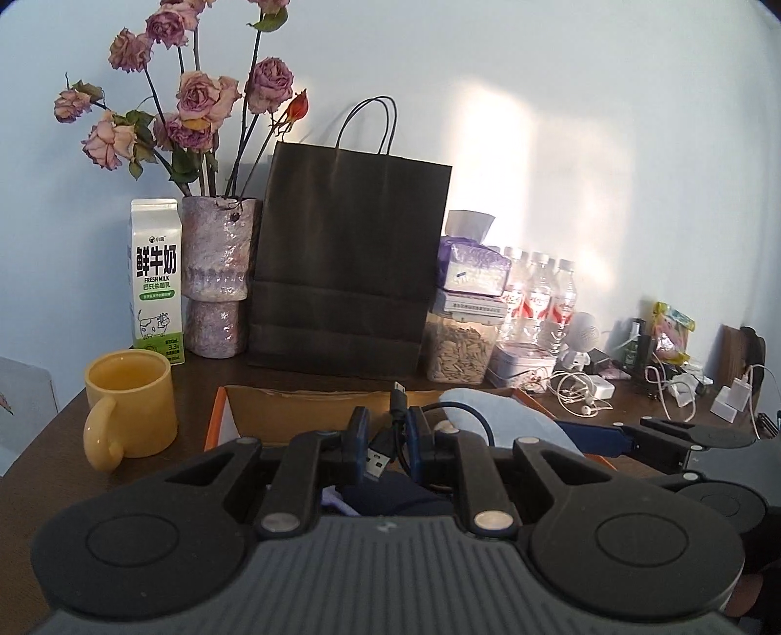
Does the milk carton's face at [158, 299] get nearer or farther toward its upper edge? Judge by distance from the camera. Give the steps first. Normal (right, down, forward): (0.72, 0.28, -0.64)
Result: Nearer
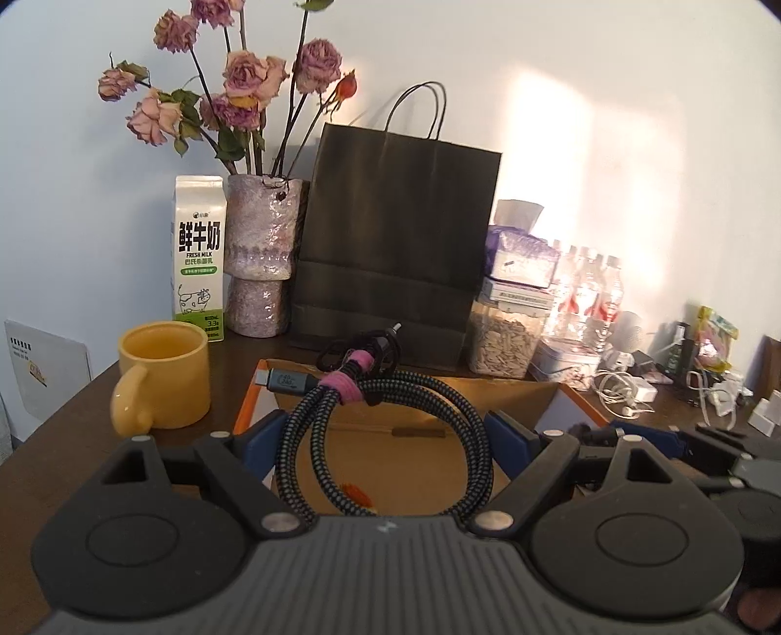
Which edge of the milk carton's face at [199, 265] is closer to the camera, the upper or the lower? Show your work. Normal (right, down, forward): (0.61, 0.33, -0.72)
Result: Upper
